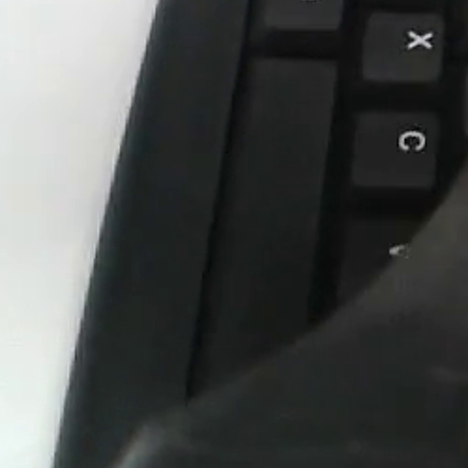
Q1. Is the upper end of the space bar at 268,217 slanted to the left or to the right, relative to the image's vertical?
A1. To the right

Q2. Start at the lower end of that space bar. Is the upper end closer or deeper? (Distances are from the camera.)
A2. Deeper

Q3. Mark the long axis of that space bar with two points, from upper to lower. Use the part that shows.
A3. 293,58 and 240,393

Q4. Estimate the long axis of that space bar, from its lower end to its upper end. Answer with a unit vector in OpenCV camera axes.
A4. x=0.13, y=-0.98, z=0.13

